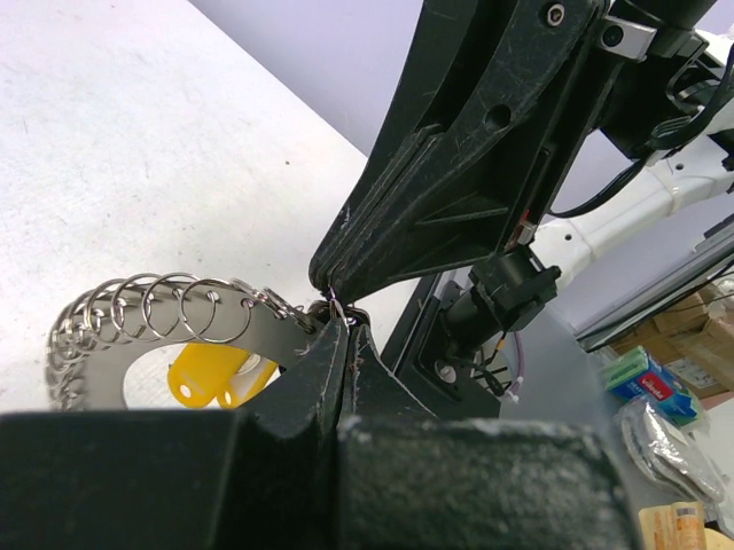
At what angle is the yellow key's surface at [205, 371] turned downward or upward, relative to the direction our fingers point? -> up by 23 deg
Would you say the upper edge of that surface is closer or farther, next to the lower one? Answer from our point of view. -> closer
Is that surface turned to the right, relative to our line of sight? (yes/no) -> no
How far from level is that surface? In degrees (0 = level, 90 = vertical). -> 80 deg
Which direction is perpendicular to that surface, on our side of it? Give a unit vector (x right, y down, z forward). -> x=-0.07, y=0.46, z=-0.88
